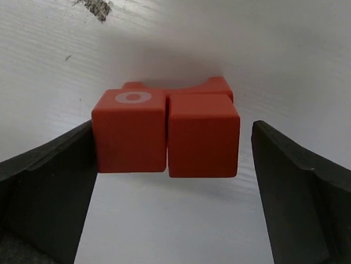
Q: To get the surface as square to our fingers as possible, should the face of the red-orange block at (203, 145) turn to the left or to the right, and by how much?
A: turn it to the left by 4 degrees
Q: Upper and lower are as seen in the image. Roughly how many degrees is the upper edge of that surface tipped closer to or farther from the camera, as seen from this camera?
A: closer to the camera by 29 degrees
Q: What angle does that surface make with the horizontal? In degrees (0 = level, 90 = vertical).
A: 1 degree
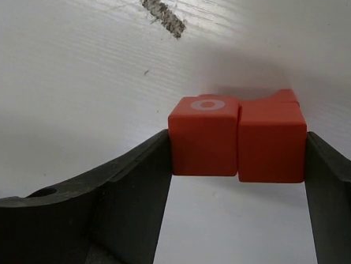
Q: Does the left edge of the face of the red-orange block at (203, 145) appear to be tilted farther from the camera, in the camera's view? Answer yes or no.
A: yes
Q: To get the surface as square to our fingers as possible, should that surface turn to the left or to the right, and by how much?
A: turn it to the right by 3 degrees
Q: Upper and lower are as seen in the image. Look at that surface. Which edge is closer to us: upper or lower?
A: the upper edge
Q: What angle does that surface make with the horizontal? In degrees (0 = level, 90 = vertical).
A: 5 degrees
